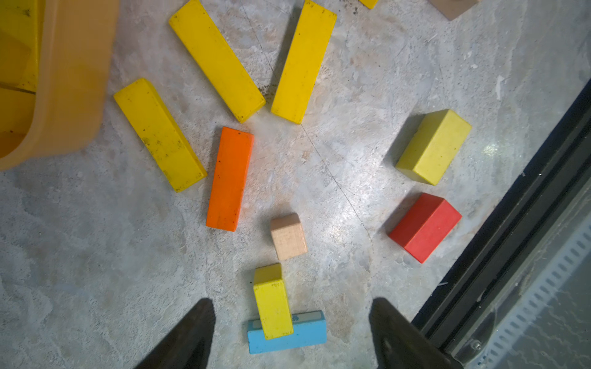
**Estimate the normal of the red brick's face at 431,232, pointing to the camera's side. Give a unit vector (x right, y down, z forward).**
(0.09, 0.15, -0.98)

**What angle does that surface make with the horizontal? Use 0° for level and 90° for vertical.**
1°

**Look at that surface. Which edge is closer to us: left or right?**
The left edge

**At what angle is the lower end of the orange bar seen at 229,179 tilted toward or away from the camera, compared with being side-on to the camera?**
11° away from the camera

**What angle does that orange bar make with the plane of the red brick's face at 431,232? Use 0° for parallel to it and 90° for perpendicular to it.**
1°

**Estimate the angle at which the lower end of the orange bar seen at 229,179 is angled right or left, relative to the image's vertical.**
10° left

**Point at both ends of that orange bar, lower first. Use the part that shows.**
220,230 and 238,130

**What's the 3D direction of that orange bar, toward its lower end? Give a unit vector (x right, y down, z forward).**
(-0.24, 0.96, 0.14)

